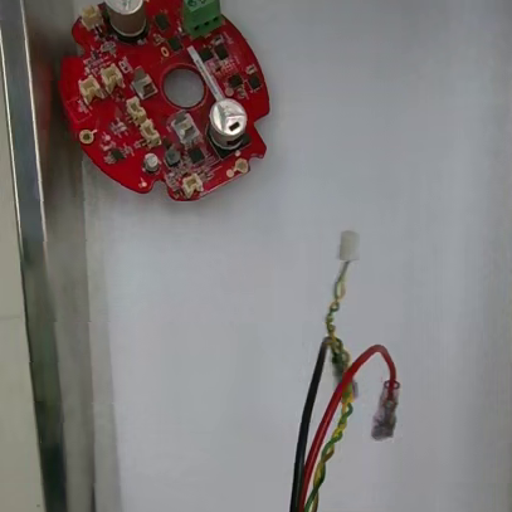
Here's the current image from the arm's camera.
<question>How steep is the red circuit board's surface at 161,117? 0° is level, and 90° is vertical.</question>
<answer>7 degrees.</answer>
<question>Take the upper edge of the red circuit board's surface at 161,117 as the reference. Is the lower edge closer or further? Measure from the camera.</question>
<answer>Closer.</answer>
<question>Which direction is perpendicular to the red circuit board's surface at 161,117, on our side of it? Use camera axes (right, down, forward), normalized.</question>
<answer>[0.13, -0.22, -0.97]</answer>
